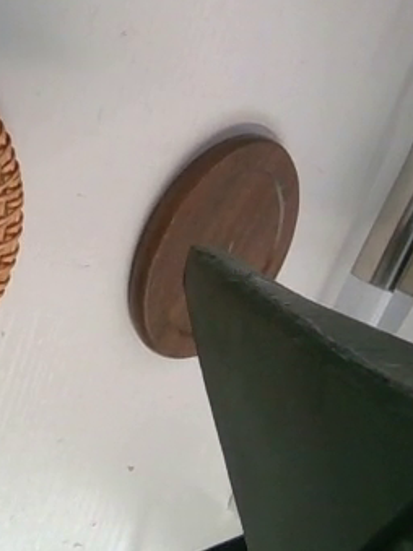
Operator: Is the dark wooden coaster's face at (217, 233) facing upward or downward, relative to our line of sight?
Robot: downward
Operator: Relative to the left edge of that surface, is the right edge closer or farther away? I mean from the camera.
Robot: farther away
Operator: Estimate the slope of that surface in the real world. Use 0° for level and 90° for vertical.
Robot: 1°
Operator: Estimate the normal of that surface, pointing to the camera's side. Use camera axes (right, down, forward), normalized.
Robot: [0.77, 0.40, -0.50]
